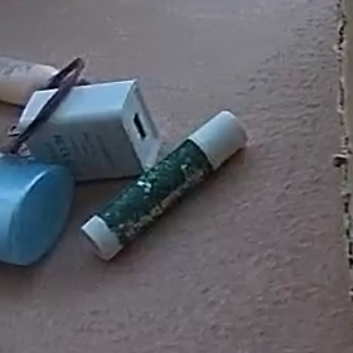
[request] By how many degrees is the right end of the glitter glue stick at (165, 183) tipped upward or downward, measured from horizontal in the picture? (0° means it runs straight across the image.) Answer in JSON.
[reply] {"direction": "up", "degrees": 39}
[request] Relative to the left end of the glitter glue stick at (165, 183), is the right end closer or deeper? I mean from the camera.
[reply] deeper
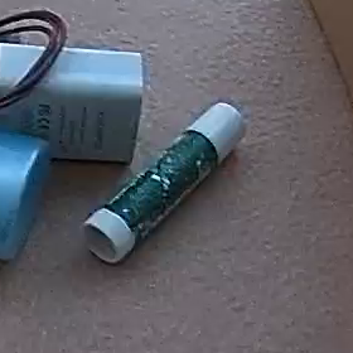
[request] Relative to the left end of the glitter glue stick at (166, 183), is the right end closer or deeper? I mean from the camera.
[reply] deeper
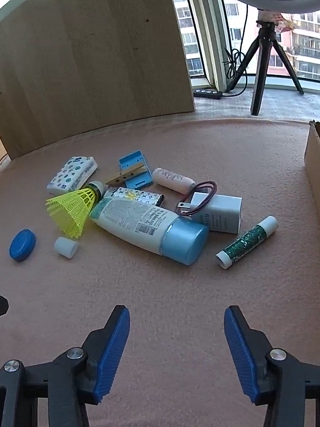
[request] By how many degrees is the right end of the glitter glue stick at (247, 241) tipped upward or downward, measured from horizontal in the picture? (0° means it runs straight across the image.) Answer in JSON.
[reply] {"direction": "up", "degrees": 37}
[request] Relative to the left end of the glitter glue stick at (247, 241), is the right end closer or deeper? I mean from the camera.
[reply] deeper
